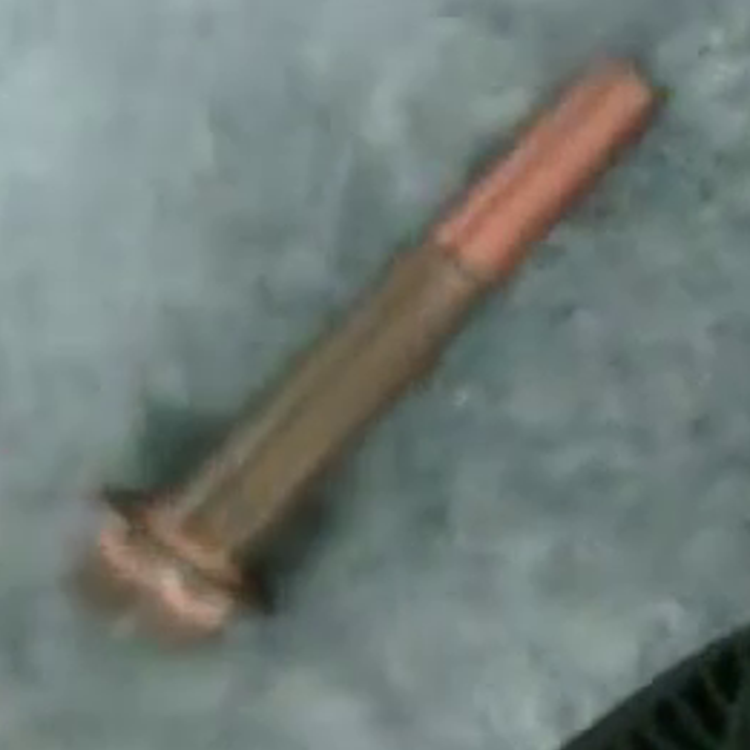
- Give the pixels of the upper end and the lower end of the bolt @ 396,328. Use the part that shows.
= 640,68 and 123,619
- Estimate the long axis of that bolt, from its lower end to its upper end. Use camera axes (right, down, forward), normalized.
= x=0.65, y=-0.76, z=-0.01
